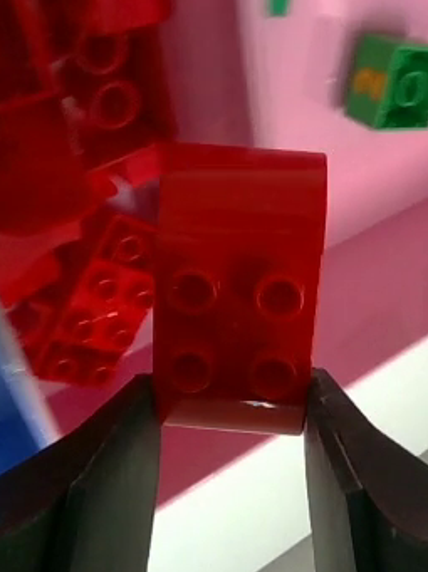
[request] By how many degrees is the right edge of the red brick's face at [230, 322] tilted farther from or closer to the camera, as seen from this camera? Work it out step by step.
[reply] Normal (right, down, forward): [-0.10, 0.24, -0.97]
Result: 4° closer to the camera
